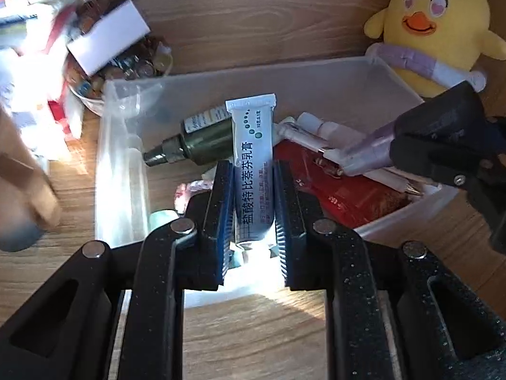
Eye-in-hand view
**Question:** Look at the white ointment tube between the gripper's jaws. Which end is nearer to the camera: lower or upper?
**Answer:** Lower

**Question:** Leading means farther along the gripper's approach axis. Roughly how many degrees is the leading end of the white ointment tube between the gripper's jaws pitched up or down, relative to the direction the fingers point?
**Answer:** Up by 37 deg

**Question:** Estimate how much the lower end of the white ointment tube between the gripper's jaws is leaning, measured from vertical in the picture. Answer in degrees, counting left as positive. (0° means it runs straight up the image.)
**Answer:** 1

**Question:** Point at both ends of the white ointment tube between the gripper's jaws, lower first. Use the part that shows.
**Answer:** (253, 242) and (254, 93)

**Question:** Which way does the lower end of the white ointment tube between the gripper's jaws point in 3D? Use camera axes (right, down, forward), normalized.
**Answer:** x=-0.01, y=0.94, z=-0.33

